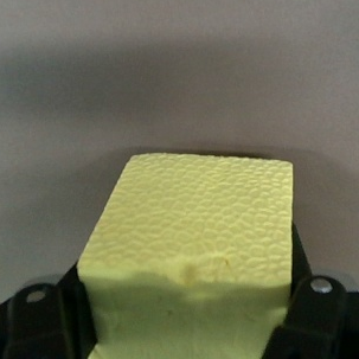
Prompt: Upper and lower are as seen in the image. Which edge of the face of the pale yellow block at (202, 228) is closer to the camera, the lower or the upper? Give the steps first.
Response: Normal (right, down, forward): x=-0.04, y=-0.84, z=-0.55
Result: The lower edge.

